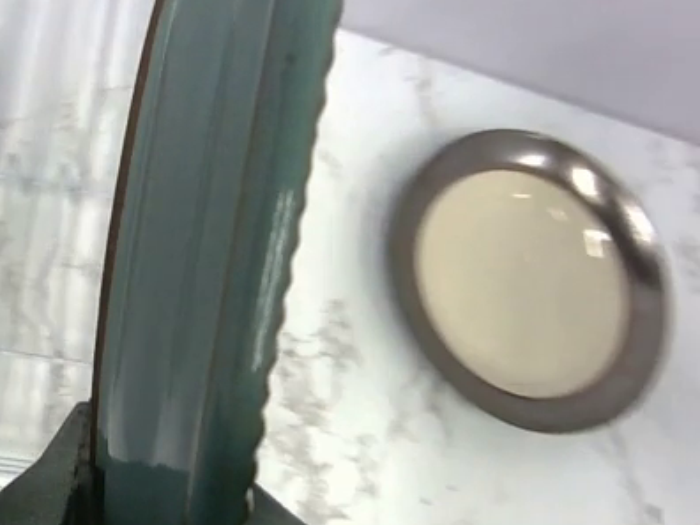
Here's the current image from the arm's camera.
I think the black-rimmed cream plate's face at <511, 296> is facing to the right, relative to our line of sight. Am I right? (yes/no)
yes
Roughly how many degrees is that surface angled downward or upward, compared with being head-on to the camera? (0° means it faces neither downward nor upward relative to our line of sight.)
18 deg up
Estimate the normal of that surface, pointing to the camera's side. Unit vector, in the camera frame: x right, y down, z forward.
x=0.44, y=-0.30, z=-0.85
